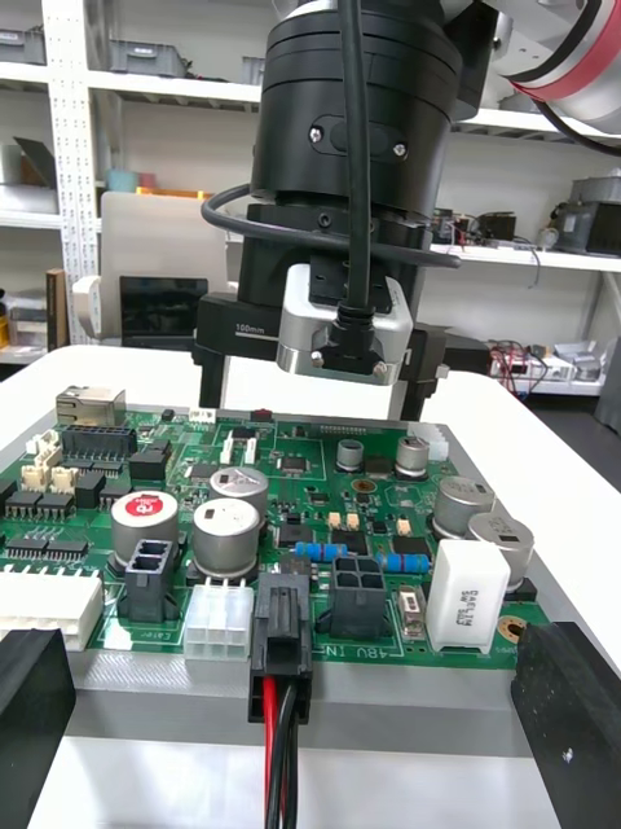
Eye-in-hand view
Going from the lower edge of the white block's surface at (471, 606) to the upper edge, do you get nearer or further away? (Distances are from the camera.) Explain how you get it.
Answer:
Normal (right, down, forward): (0.00, 0.30, -0.95)
Result: Nearer.
